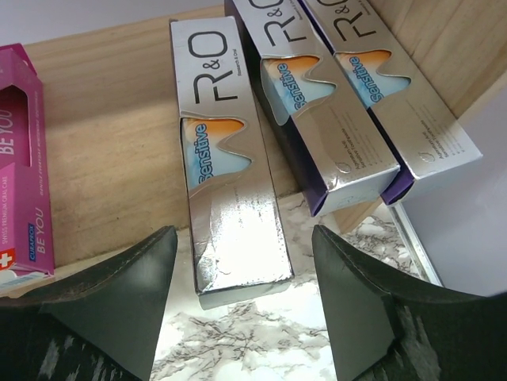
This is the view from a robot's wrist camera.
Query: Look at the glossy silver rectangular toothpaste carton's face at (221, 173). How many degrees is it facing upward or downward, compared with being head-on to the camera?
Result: 26° upward
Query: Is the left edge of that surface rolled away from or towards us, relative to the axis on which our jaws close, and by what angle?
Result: 2° towards us
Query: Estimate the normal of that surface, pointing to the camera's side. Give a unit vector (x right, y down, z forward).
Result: x=0.03, y=-0.39, z=-0.92
